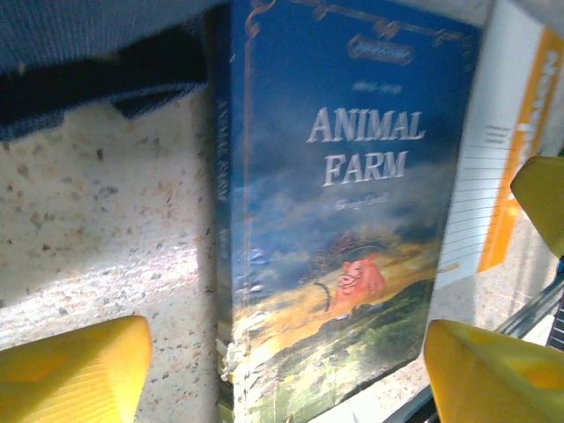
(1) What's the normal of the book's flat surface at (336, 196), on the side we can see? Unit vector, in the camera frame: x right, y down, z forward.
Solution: (0.56, 0.28, -0.78)
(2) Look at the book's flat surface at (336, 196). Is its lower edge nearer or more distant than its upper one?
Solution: more distant
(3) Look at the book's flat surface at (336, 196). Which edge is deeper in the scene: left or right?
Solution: the right edge
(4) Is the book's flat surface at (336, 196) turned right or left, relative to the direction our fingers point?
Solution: right
